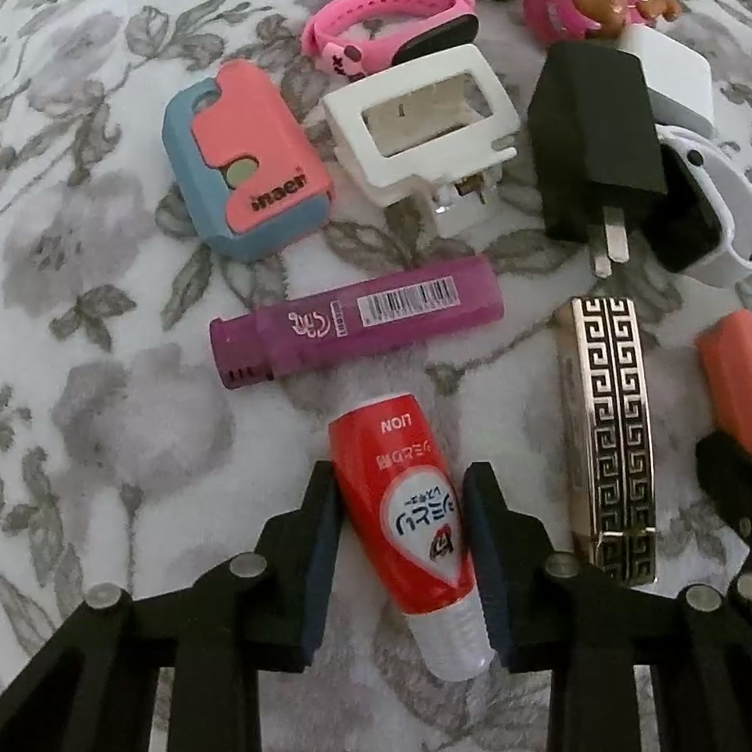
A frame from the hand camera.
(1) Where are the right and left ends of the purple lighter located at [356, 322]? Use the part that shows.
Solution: [498, 283] and [215, 363]
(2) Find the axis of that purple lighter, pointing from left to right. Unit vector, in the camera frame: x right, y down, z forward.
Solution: x=0.96, y=-0.27, z=0.00
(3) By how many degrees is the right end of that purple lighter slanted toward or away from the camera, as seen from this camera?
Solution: 0°.
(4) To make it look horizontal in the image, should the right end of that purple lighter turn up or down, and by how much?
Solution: Turn it 16° down.
